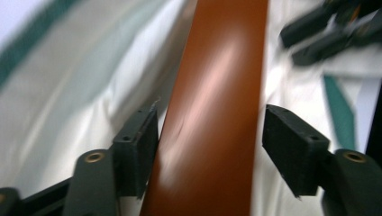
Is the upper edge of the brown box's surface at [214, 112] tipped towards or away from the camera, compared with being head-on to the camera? Away from the camera.
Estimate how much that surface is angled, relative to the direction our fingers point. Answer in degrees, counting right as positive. 0
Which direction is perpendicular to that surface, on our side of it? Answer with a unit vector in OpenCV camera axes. [-0.01, -0.31, -0.95]
